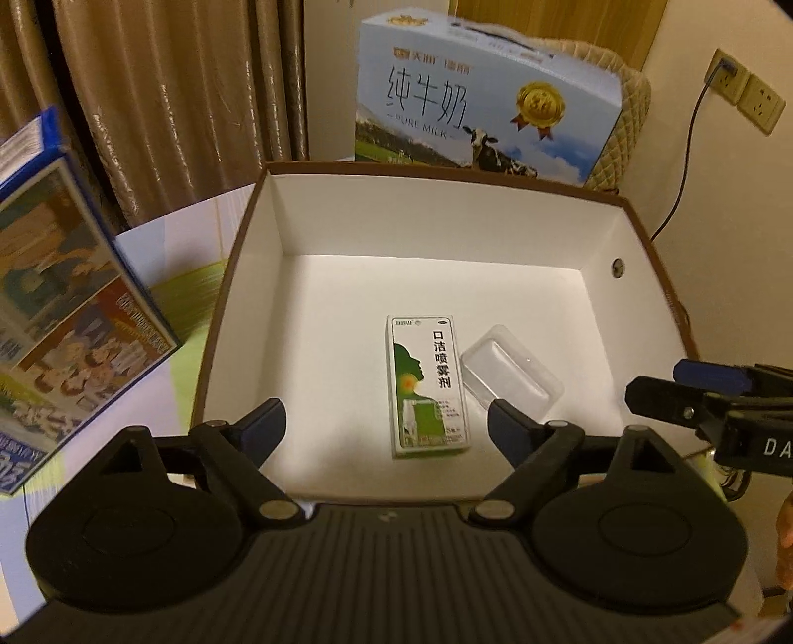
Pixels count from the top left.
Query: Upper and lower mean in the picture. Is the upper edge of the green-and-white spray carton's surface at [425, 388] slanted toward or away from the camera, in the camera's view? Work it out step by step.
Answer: Normal (right, down, forward): [0.10, -0.51, -0.85]
Result: away from the camera
